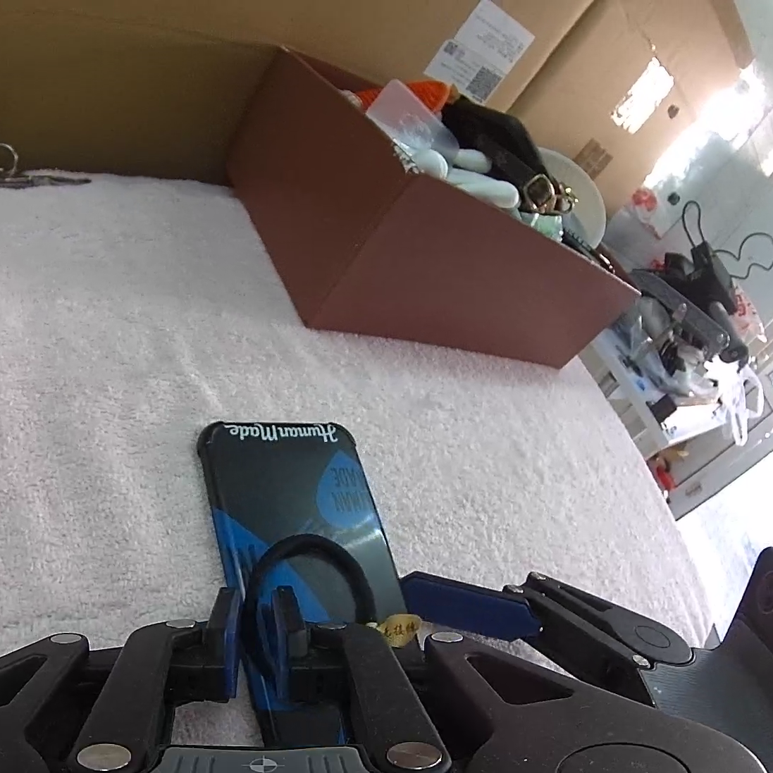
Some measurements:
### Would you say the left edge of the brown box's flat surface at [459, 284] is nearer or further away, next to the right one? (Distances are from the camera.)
Nearer

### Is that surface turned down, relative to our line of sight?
Yep

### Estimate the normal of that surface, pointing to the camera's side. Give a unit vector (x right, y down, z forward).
x=0.38, y=0.80, z=-0.46

